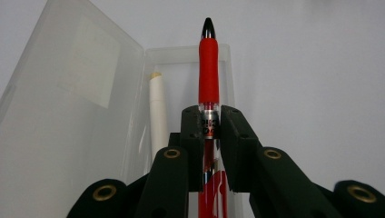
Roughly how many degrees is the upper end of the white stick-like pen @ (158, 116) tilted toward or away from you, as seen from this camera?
22° away
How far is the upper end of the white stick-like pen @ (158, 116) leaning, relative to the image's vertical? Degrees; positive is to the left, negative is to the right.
3
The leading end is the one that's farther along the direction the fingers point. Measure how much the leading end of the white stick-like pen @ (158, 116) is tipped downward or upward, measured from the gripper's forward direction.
50° up
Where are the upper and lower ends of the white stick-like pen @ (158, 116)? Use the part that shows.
(156, 72) and (160, 160)
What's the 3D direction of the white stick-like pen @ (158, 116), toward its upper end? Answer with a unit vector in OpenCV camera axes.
[-0.11, -0.92, 0.38]
